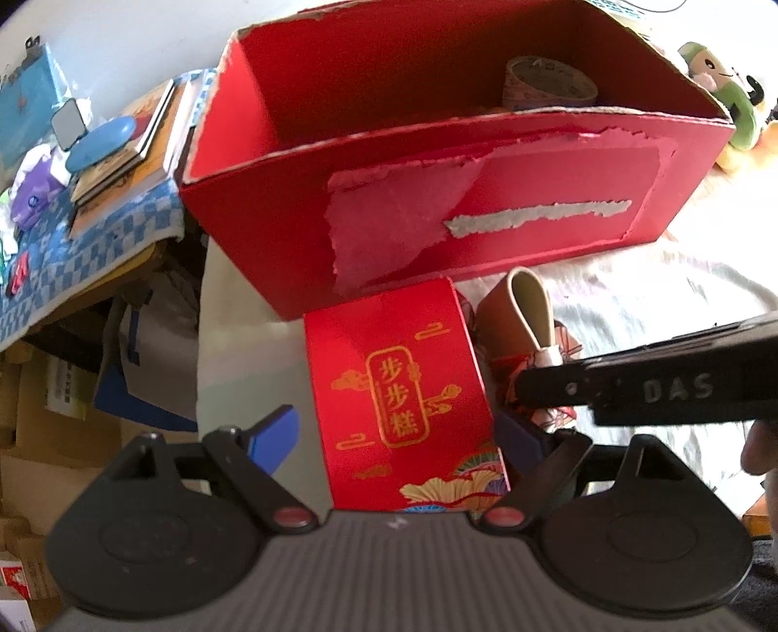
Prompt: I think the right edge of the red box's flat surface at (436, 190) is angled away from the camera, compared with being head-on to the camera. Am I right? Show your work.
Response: Normal (right, down, forward): x=0.20, y=0.89, z=-0.41
Result: yes

